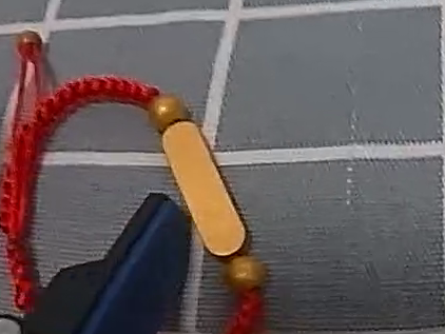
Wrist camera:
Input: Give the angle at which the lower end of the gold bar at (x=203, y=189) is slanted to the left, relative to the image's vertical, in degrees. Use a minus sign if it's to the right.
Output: -23
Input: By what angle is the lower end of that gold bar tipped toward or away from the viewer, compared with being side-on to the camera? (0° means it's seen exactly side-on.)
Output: 24 deg toward
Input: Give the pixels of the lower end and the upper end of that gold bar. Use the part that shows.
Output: (x=233, y=255) and (x=175, y=123)
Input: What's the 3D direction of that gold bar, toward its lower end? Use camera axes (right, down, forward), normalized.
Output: x=0.37, y=0.83, z=-0.43
